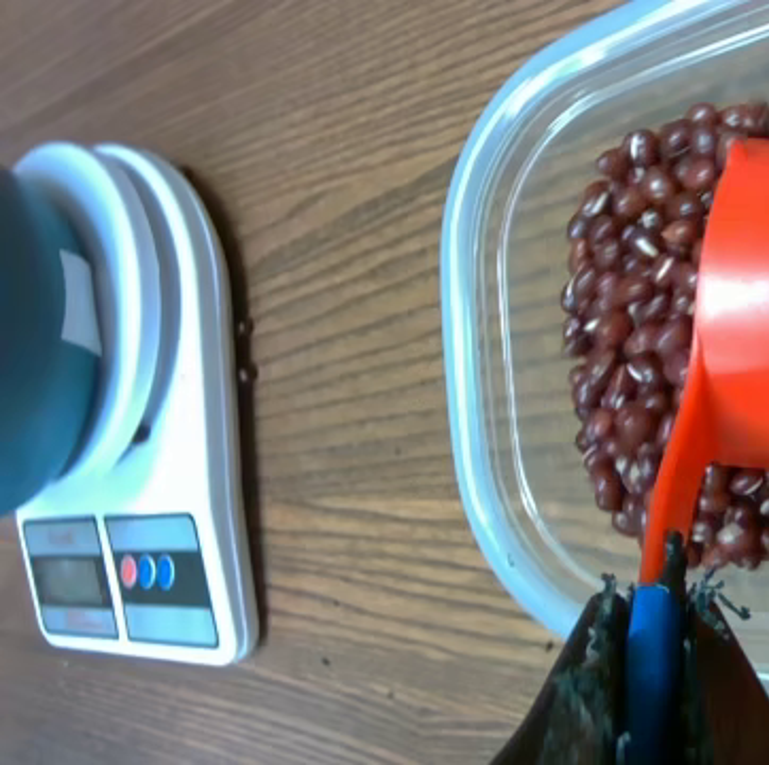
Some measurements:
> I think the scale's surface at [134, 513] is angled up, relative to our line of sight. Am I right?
no
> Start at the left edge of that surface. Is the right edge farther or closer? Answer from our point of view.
closer
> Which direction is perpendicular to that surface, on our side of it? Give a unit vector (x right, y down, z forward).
x=-0.74, y=0.12, z=-0.66
